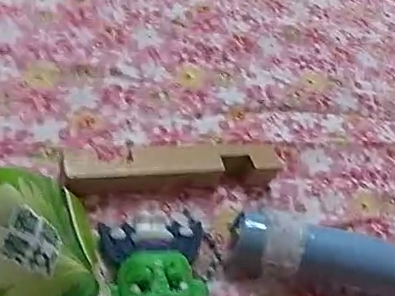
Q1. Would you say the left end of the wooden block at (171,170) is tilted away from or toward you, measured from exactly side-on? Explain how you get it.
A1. Ends: left (60,181); right (281,160)
Axis, right to left (right, down, forward): [-0.90, 0.07, -0.44]
Result: toward

